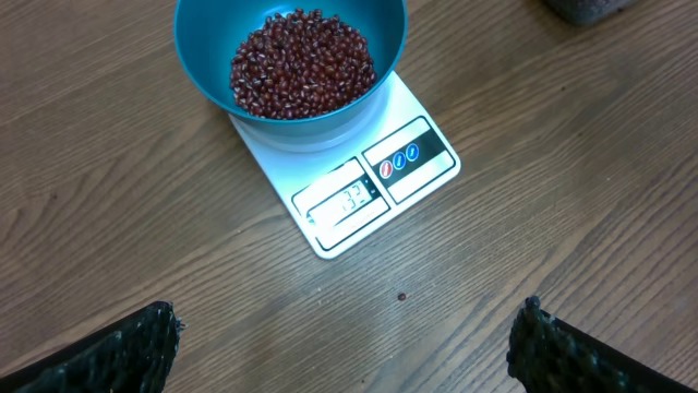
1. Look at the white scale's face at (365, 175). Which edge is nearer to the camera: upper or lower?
The lower edge
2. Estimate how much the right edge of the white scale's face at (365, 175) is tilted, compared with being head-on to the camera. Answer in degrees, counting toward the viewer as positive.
-6
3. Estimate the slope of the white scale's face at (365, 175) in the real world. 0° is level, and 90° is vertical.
6°
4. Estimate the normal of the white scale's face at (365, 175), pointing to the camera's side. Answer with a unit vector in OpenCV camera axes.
x=0.06, y=-0.18, z=-0.98
